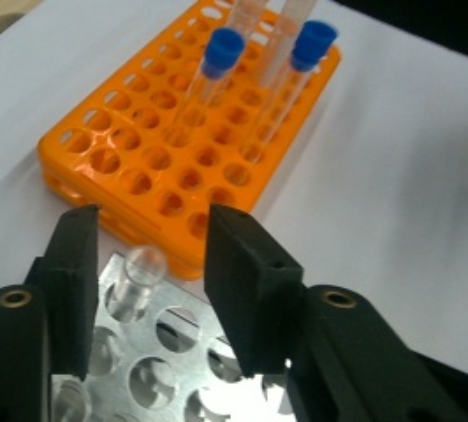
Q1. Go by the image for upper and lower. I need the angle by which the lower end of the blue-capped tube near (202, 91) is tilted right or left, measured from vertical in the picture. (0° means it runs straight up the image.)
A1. 29 degrees left

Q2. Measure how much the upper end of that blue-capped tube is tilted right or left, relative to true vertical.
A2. 4 degrees right

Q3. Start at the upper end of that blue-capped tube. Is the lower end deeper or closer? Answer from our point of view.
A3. Deeper

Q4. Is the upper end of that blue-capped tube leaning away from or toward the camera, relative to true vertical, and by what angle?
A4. 8 degrees toward

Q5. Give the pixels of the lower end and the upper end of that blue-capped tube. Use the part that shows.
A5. (172, 145) and (234, 31)

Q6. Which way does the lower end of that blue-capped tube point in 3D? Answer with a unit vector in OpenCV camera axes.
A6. [-0.40, 0.33, 0.85]

